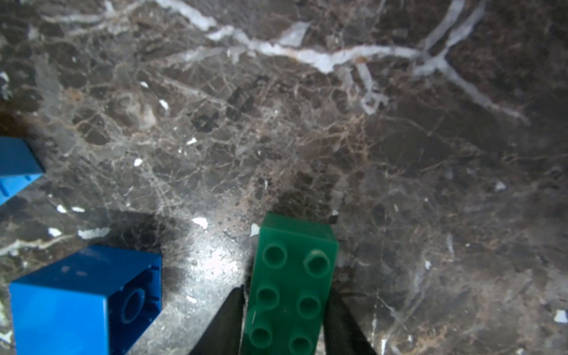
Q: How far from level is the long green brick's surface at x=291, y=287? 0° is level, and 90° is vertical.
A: 3 degrees
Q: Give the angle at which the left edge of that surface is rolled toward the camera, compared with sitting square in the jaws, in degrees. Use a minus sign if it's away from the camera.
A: -1
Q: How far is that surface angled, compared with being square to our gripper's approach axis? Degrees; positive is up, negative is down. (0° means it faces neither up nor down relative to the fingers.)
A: 21
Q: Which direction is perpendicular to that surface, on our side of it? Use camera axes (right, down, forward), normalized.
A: x=-0.02, y=0.07, z=-1.00
